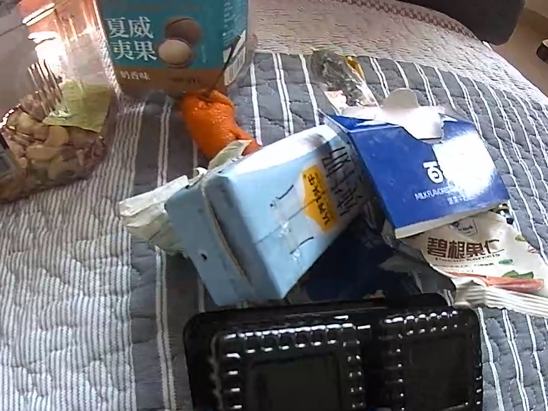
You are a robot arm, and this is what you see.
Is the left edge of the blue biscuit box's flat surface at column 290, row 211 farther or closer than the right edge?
Closer.

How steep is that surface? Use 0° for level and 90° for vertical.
41°.

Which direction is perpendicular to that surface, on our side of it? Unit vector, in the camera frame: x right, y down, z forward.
x=0.71, y=-0.20, z=-0.68

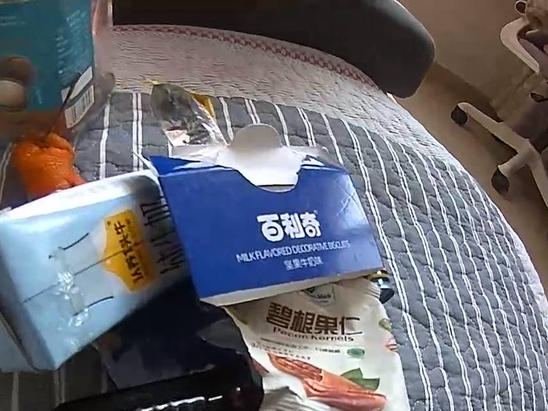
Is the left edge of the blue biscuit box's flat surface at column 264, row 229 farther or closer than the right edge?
Closer.

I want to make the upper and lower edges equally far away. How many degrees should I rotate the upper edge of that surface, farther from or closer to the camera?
Turn it 27° closer to the camera.

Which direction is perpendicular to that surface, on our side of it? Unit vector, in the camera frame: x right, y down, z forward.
x=0.48, y=-0.46, z=-0.75

